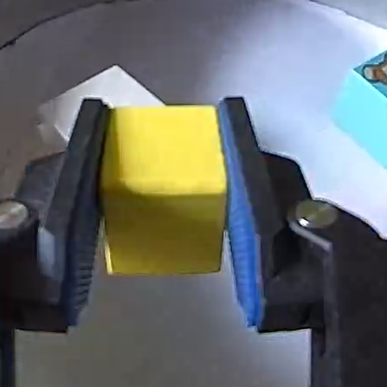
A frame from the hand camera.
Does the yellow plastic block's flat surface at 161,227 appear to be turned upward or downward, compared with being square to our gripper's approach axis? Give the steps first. Normal (right, down, forward): (0.03, 0.73, -0.69)
Fingers: (-0.07, -0.62, 0.78)
Result: downward
